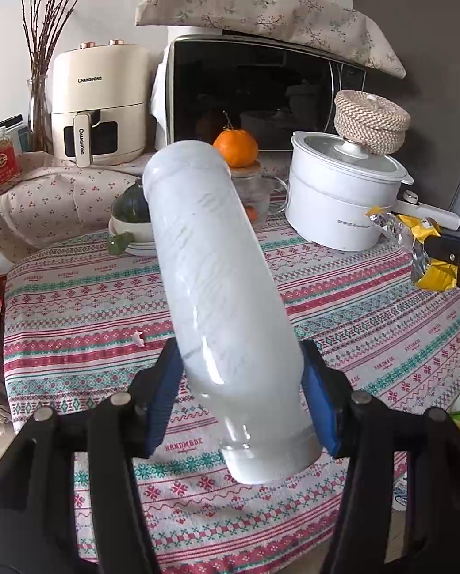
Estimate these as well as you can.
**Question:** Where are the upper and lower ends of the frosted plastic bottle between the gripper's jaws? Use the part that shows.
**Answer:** (x=174, y=143) and (x=284, y=478)

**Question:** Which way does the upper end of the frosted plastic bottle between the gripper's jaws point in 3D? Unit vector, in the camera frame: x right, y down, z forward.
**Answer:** x=-0.30, y=-0.90, z=0.31

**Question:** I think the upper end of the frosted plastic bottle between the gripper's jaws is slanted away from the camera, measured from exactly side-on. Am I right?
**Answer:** yes

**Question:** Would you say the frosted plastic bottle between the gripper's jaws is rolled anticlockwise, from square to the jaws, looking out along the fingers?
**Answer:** yes

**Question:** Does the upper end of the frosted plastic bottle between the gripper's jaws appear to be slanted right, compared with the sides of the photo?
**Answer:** no

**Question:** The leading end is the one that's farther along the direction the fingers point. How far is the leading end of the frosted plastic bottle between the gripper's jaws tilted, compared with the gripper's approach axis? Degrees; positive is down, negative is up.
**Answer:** -54

